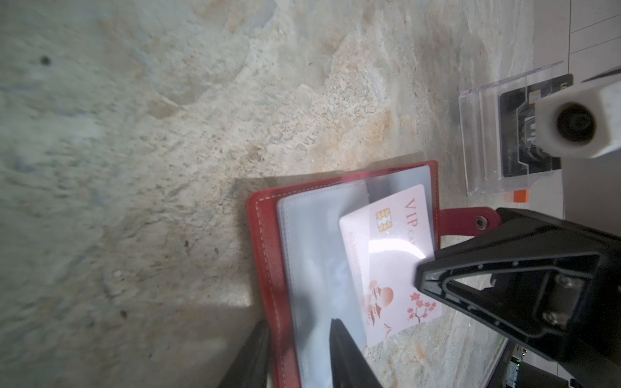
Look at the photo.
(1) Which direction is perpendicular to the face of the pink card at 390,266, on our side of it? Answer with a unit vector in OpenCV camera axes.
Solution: (0.45, 0.08, -0.89)
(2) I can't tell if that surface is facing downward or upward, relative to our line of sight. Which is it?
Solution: Down.
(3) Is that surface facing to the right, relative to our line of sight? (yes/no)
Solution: Yes.
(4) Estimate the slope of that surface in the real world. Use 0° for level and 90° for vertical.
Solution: 13°.
